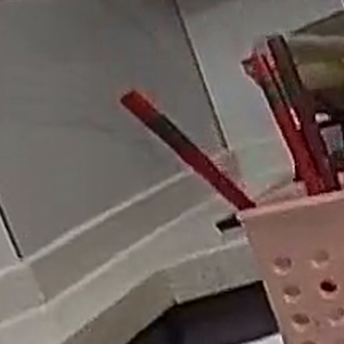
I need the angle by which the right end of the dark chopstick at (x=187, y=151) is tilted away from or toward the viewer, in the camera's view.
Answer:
away by 6°
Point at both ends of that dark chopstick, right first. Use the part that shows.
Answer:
(x=249, y=212) and (x=125, y=91)
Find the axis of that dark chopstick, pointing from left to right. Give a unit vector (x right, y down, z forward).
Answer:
(0.69, 0.72, 0.11)
